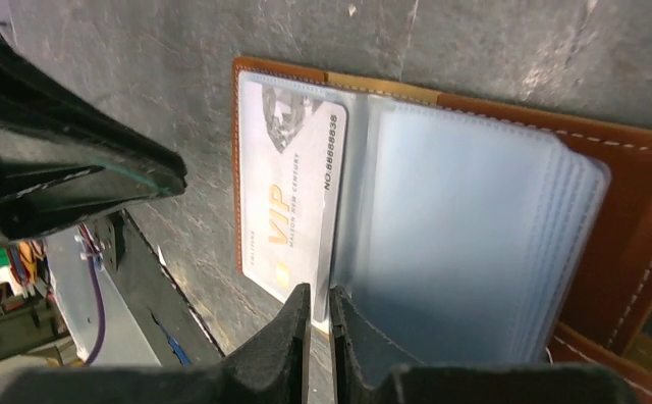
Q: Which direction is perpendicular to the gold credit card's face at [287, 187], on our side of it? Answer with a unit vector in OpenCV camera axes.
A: x=-0.71, y=0.20, z=-0.67
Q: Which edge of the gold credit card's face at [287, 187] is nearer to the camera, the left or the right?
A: right
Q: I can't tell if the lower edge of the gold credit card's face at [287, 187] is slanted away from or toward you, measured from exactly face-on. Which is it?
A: away
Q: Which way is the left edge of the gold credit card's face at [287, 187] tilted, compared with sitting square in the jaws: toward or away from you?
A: away
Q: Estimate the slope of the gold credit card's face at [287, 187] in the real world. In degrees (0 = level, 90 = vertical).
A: 1 deg
